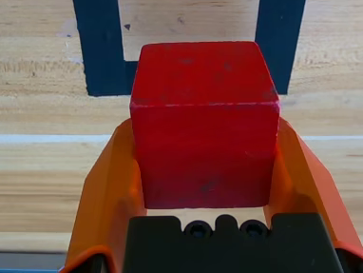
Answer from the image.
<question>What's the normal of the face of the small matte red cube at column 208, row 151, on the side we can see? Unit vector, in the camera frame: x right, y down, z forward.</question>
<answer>[-0.03, 0.64, -0.77]</answer>
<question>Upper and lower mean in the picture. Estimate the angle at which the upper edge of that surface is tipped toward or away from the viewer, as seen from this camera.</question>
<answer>Toward the viewer by 42 degrees</answer>
